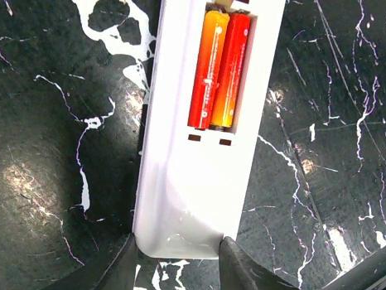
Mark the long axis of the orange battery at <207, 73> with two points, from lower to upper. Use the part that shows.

<197, 128> and <219, 11>

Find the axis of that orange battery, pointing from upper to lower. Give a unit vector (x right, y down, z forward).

[-0.18, 0.98, 0.07]

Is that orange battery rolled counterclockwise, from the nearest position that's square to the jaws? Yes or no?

no

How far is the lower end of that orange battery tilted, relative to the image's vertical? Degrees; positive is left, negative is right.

11

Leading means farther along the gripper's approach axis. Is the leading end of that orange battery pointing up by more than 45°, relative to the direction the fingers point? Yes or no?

yes

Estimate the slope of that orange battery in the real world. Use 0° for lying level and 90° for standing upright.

2°

